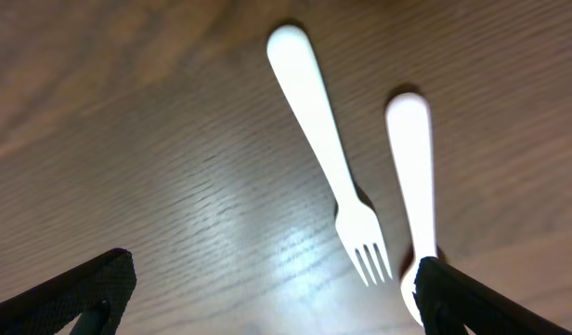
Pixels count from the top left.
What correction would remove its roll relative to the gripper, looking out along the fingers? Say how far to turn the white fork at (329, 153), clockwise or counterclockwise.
turn it CW by 24°

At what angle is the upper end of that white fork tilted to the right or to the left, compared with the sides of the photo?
left by 21°

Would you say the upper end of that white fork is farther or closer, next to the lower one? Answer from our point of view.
closer

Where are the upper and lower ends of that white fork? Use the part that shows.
(279, 27) and (379, 282)

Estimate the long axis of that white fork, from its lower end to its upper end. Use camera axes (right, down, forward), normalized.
x=-0.39, y=-0.86, z=-0.34

